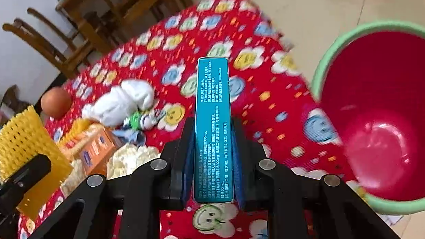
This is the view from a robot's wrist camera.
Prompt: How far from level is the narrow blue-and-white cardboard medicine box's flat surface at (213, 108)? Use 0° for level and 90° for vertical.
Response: 24°

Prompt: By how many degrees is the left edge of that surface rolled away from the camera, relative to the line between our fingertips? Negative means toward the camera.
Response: 2

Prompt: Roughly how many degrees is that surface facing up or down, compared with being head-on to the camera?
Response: up by 26°

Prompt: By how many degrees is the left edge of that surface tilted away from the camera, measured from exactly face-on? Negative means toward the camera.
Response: 2

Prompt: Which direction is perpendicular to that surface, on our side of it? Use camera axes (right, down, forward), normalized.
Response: (-0.04, -0.38, -0.92)

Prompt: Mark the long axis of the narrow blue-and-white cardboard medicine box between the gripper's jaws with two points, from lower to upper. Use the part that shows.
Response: (215, 203) and (213, 57)

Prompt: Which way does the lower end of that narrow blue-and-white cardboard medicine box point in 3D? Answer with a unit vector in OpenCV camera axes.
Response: (0.01, 0.93, -0.36)

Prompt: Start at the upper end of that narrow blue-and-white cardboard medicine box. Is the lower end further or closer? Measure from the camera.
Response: closer

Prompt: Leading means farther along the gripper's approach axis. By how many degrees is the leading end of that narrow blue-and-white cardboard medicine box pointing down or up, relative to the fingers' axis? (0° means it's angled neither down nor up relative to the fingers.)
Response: up by 40°

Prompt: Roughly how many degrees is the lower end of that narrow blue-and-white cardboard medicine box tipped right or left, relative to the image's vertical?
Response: right by 1°

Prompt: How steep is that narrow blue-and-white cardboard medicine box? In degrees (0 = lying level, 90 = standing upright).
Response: 10°

